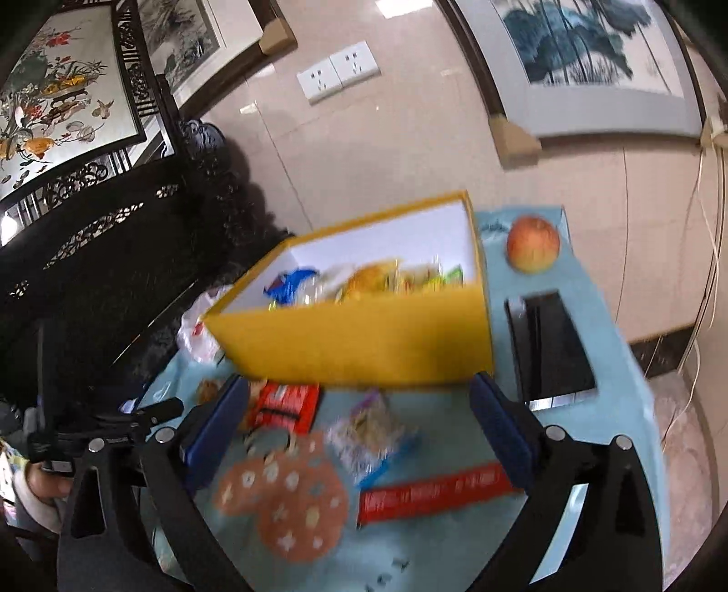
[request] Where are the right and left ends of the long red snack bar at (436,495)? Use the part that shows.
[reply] (514,472) and (355,508)
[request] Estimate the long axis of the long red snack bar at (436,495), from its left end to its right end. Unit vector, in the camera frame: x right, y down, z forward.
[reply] [0.93, -0.31, -0.18]
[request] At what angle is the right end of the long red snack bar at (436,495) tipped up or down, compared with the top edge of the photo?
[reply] 12 degrees up
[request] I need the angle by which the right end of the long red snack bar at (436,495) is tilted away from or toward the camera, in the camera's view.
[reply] 7 degrees toward
